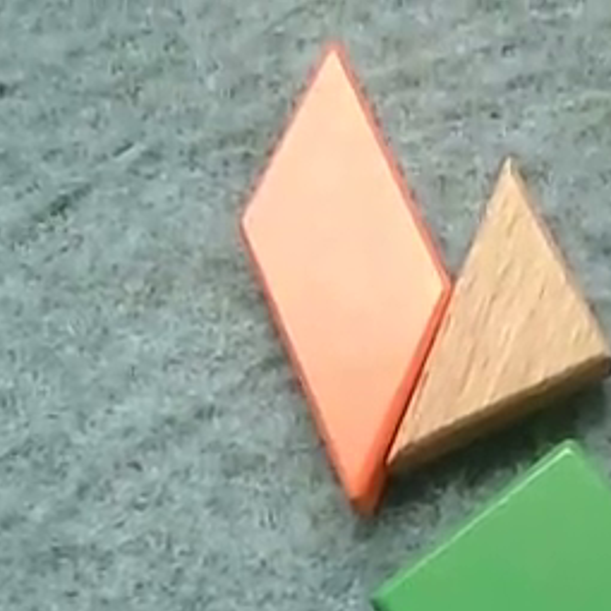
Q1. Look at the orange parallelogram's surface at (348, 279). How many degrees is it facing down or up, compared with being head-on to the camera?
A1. Up by 28 degrees.

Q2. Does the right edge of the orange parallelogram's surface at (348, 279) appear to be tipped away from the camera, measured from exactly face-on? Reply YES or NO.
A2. NO

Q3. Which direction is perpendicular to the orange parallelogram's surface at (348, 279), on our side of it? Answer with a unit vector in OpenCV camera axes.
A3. [-0.26, -0.44, -0.86]

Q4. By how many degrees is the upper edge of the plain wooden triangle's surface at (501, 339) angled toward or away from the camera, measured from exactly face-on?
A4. Away from the camera by 24 degrees.

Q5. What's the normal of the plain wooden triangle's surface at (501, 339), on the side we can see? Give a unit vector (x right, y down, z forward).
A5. [-0.27, -0.42, -0.86]

